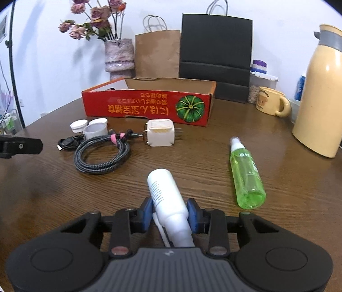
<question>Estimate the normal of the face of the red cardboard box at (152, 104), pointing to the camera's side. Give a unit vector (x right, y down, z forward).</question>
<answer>[-0.27, 0.53, -0.80]</answer>
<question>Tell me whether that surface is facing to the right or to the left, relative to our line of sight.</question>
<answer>to the left</answer>
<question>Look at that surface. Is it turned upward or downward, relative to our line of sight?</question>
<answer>downward</answer>
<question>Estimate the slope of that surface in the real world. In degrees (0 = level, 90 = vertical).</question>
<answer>87 degrees</answer>
